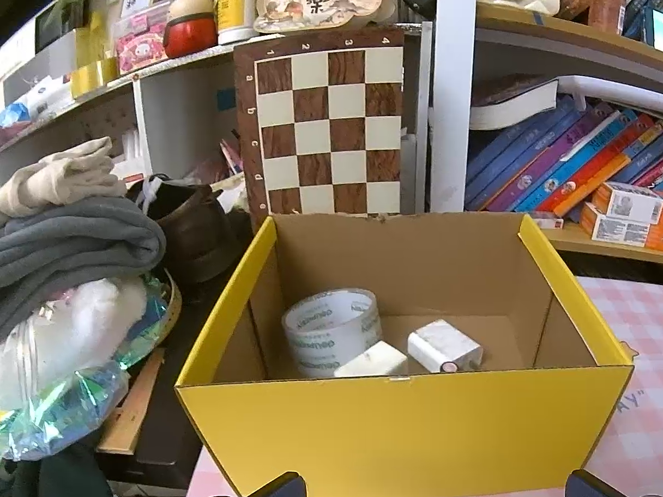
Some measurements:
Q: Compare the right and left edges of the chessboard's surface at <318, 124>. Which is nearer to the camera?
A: the right edge
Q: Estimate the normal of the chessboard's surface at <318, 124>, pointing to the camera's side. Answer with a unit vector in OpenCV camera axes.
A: [-0.13, 0.43, -0.89]
